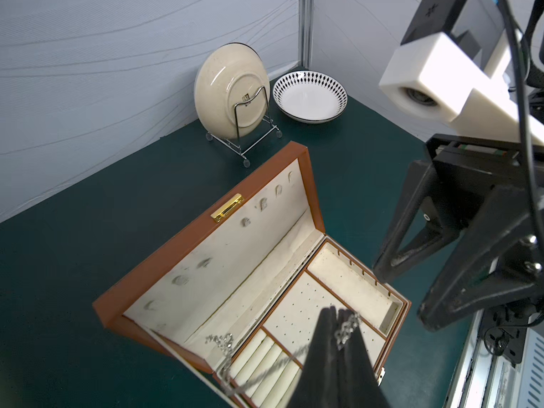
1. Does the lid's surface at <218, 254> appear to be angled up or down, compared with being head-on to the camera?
down
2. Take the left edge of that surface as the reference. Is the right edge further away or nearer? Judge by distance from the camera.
further away
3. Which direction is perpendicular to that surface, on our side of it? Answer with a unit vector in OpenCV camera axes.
[0.69, 0.42, -0.59]
